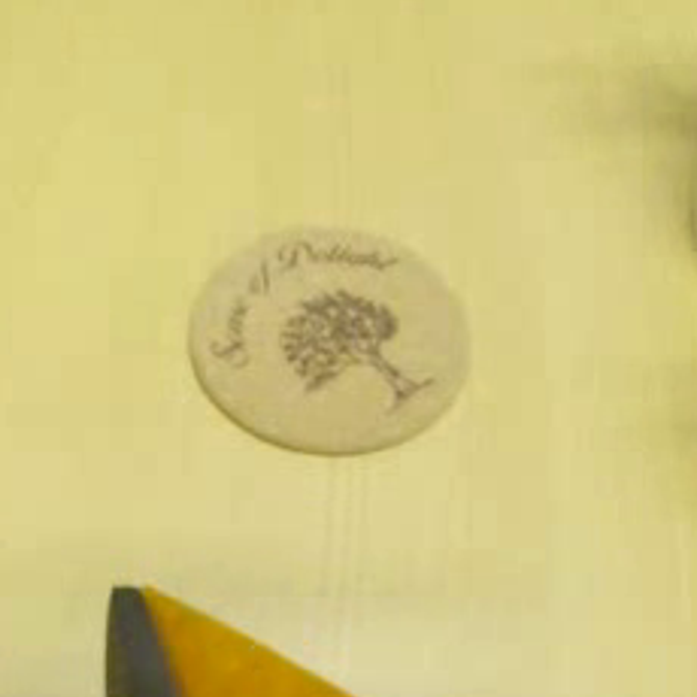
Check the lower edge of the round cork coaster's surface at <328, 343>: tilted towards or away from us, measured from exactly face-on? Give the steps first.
Normal (right, down, forward): [0.14, -0.54, -0.83]
Result: Towards.
